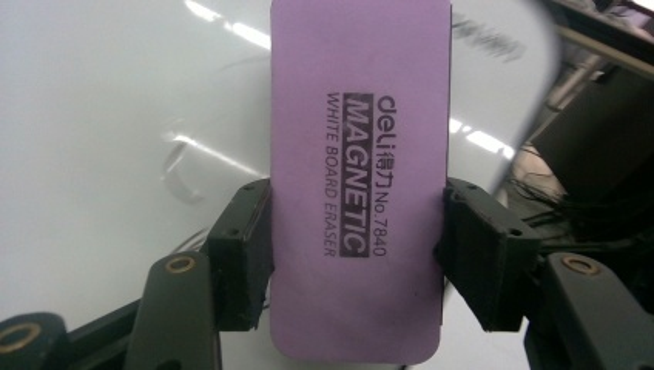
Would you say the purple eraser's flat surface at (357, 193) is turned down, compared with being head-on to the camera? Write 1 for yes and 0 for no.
1
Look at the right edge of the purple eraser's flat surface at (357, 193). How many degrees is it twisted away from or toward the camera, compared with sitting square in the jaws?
3° toward
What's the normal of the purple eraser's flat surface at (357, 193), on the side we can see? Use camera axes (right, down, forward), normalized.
[-0.05, 0.13, -0.99]
